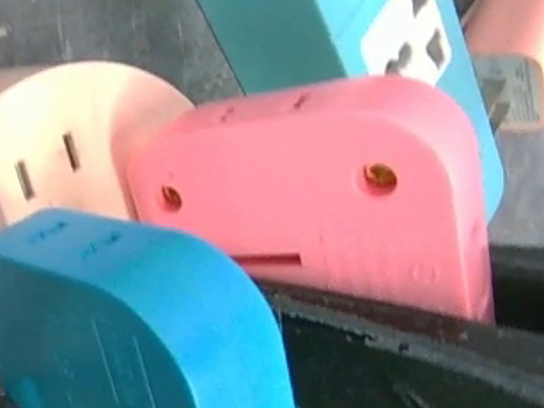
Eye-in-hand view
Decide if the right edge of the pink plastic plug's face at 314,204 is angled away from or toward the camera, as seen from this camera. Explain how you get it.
Normal (right, down, forward): [-0.35, 0.44, -0.83]
Result: toward

